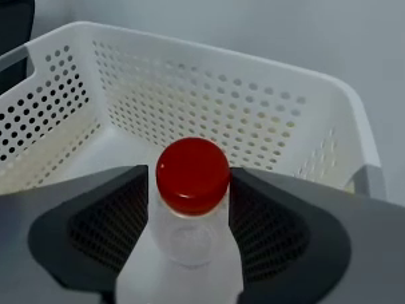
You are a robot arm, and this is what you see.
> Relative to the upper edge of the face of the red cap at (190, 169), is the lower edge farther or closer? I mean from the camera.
closer
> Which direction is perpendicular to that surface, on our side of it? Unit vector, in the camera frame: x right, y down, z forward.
x=0.01, y=-0.41, z=-0.91
